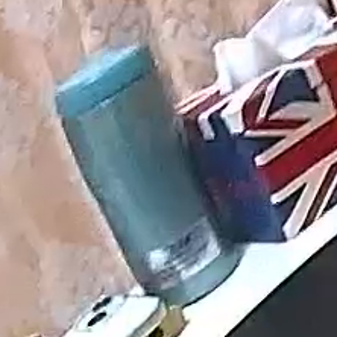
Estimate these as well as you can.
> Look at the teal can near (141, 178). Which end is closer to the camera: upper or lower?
upper
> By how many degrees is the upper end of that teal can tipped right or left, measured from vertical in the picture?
21 degrees left
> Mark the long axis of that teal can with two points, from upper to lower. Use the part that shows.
(96, 55) and (192, 301)
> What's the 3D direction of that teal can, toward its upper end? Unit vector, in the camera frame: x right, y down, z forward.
[-0.40, -0.90, -0.21]
